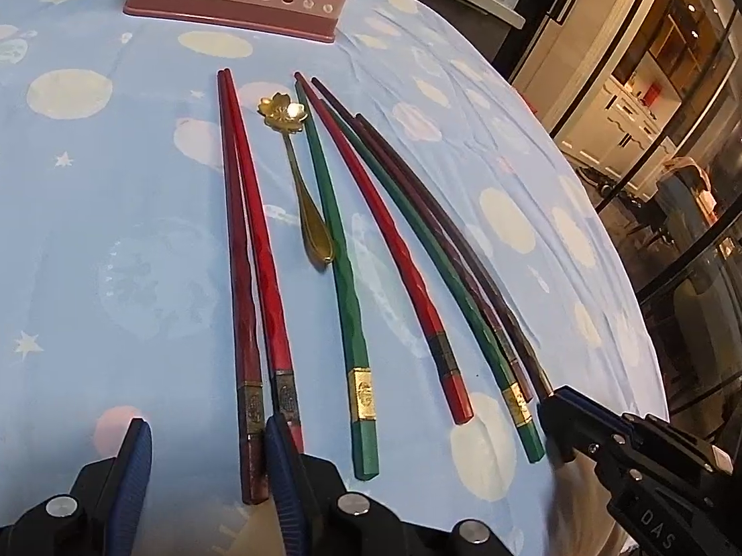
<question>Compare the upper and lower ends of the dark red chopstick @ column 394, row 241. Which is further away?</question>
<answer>The upper end.</answer>
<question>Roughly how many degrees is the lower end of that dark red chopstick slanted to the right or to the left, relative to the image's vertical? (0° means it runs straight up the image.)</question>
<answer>26° to the right.</answer>
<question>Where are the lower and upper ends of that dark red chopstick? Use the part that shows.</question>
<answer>column 465, row 422 and column 296, row 73</answer>
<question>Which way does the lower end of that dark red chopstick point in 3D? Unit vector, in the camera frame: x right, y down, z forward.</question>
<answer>x=0.35, y=0.84, z=-0.42</answer>
